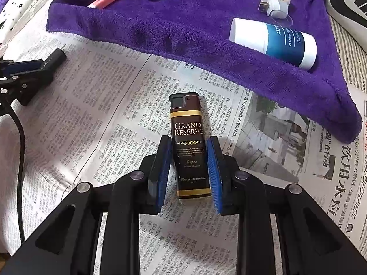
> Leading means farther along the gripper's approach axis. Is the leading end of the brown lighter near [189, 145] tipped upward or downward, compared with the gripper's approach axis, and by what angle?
Upward by 49°.
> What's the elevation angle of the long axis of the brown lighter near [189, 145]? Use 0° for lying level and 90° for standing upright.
1°.
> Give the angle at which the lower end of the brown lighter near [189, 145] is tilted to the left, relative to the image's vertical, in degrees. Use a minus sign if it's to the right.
-5
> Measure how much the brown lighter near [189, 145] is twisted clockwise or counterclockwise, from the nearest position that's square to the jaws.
Counterclockwise by 7°.
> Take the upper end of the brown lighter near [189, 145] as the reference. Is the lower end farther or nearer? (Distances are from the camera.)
Nearer.
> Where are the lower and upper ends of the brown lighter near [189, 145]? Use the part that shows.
[194, 198] and [184, 92]
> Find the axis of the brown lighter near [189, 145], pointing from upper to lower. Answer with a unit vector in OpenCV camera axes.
x=0.08, y=0.97, z=-0.23
